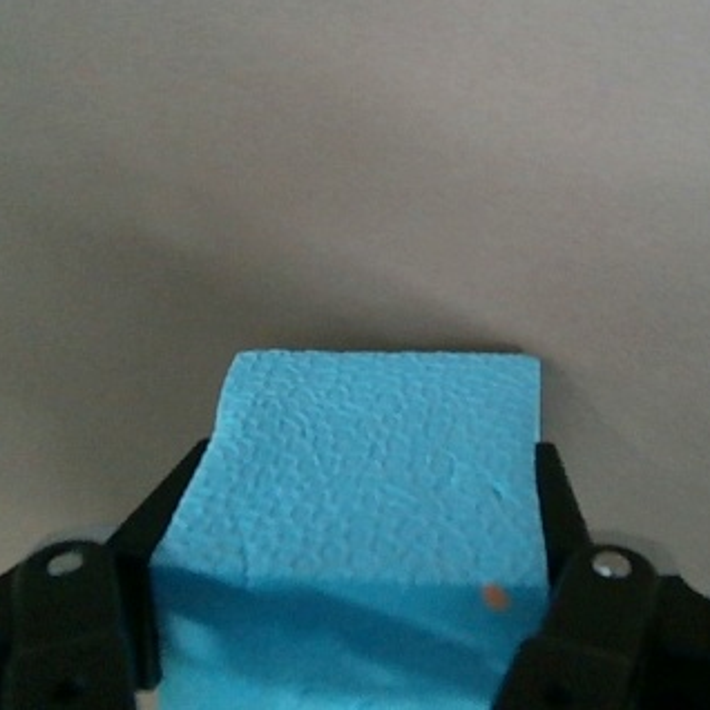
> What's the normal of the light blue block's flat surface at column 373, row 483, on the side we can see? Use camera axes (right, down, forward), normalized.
(0.00, -0.83, -0.56)
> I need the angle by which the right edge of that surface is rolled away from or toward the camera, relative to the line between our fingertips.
Away by 3 deg
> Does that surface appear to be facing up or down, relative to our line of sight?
Up
